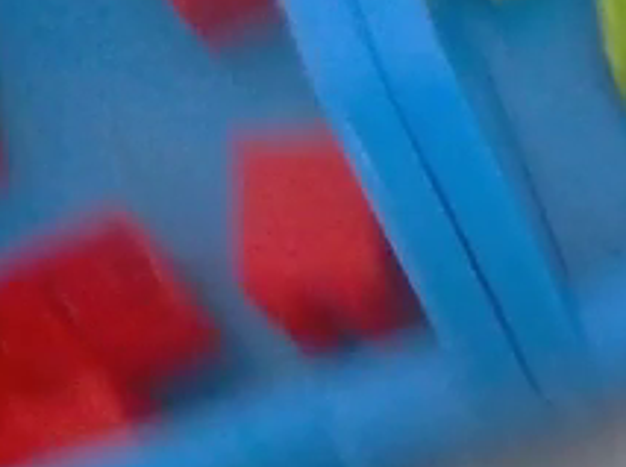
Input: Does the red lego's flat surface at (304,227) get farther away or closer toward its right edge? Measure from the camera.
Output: closer
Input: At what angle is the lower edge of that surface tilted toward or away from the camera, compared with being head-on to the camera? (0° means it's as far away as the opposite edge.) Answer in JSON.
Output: {"direction": "toward", "degrees": 28}
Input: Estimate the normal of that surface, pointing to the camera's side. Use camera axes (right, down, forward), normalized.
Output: [-0.33, -0.44, -0.84]
